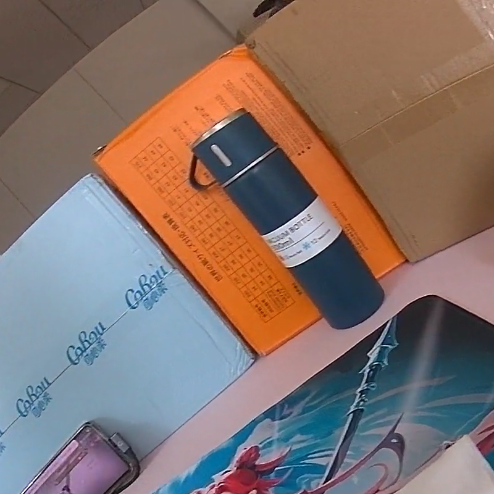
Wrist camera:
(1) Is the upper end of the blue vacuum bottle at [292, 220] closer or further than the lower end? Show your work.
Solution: Ends: upper [215, 124]; lower [363, 320]
Axis, lower to upper (right, down, forward): (-0.61, -0.78, -0.14)
Result: Closer
